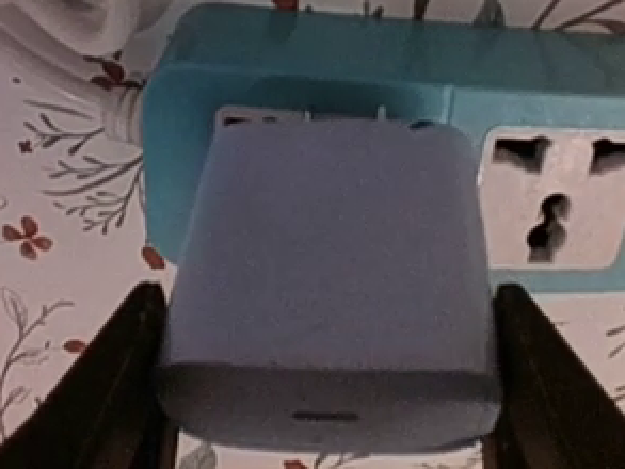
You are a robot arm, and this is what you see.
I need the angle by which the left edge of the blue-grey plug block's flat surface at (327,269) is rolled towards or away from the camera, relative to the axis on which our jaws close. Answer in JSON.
{"direction": "towards", "degrees": 1}
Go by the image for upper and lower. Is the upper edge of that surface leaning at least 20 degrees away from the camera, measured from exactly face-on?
Yes.
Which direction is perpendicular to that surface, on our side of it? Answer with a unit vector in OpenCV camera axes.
[0.00, -0.65, -0.76]
